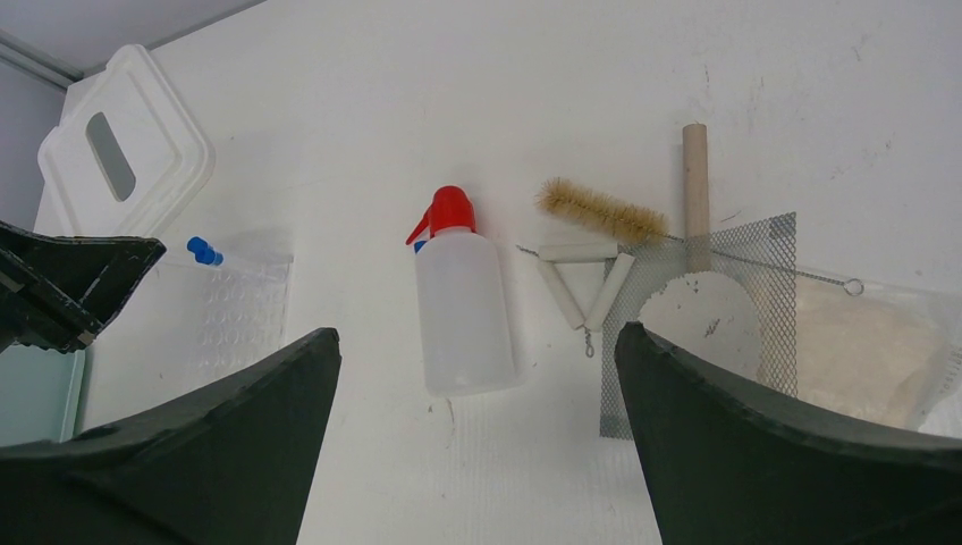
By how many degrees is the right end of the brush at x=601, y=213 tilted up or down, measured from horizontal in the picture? Down by 20 deg
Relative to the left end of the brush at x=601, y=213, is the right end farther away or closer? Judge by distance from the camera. Closer
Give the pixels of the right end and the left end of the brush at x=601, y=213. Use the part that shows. x=665, y=236 and x=540, y=191
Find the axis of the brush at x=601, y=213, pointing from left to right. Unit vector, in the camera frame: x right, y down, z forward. (0.79, 0.38, -0.49)
